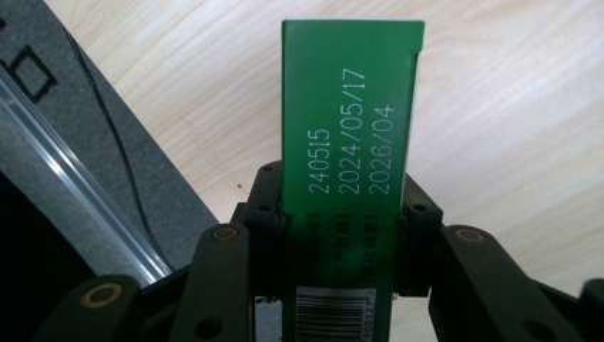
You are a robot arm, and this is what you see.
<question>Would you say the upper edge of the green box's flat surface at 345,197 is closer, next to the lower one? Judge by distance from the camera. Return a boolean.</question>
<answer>true</answer>
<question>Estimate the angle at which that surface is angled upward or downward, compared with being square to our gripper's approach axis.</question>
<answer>up by 4°</answer>
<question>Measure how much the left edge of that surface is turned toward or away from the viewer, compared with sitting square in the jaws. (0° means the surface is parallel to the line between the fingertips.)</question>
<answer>away by 2°</answer>
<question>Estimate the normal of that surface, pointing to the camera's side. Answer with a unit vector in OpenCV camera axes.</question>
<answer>x=-0.03, y=0.23, z=-0.97</answer>
